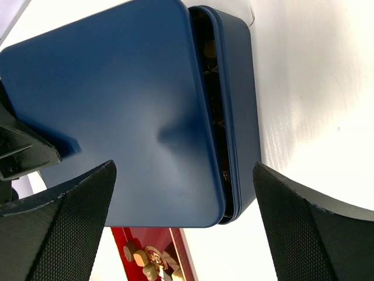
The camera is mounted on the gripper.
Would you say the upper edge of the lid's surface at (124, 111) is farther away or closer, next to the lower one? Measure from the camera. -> closer
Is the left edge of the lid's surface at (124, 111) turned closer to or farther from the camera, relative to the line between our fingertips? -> farther
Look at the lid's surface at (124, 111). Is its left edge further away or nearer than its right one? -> further away
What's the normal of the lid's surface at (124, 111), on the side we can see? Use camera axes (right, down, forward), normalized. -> (-0.34, 0.30, -0.89)
